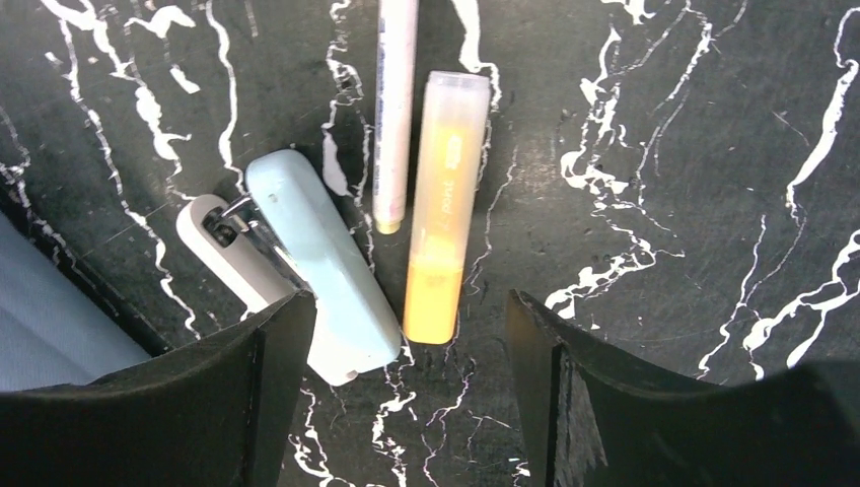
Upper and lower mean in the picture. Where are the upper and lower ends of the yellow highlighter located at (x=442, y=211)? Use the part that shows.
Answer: (x=459, y=73) and (x=425, y=343)
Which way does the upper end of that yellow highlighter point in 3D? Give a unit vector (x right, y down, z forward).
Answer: [0.10, -0.89, -0.44]
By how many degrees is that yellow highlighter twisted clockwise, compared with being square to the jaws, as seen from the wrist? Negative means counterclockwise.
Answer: 6
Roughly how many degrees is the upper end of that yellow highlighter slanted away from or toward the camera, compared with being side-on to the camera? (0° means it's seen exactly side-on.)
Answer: toward by 24 degrees
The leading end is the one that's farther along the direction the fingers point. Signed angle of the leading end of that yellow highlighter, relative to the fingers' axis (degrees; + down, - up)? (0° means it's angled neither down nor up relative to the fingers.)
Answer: -67
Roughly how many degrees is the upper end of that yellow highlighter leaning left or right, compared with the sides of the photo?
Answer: right by 7 degrees
